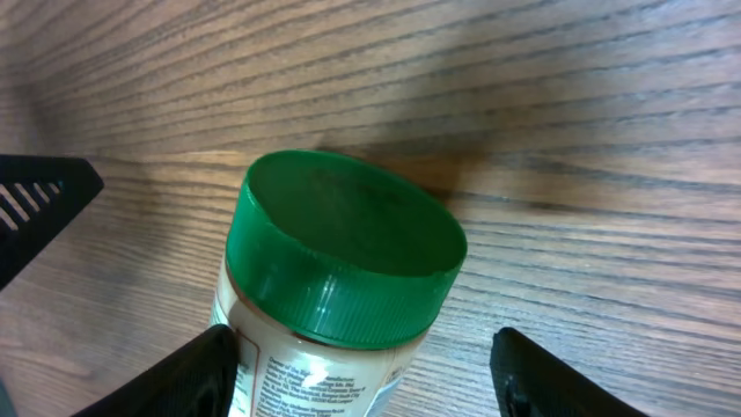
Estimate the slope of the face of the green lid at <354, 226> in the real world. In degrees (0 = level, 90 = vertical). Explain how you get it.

Normal (right, down, forward): [0.37, -0.82, -0.44]
Up: [-0.38, 0.29, -0.88]
Result: 89°

